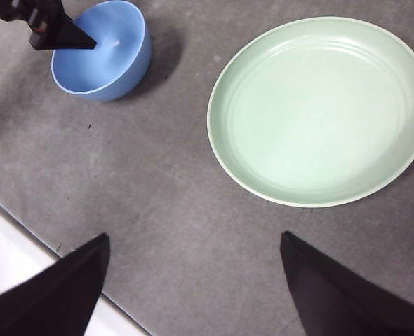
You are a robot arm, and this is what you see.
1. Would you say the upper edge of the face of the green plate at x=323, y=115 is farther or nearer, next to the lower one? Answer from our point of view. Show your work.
Normal (right, down, forward): [-0.31, -0.31, -0.90]
Result: Farther
